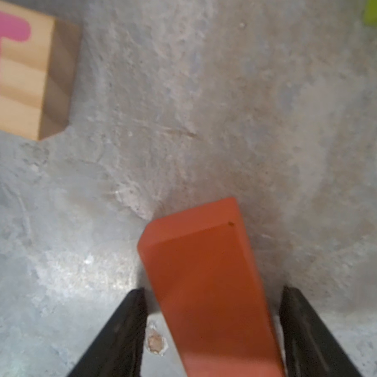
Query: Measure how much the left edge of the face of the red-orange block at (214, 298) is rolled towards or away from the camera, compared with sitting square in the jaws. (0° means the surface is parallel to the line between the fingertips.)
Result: away by 5 degrees
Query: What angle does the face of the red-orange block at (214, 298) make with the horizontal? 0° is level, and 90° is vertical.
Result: 1 degree
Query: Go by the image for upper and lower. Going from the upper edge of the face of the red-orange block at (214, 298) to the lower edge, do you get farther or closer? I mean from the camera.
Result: farther
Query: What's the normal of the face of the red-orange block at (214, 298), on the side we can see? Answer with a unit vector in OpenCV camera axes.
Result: [-0.15, 0.37, -0.92]
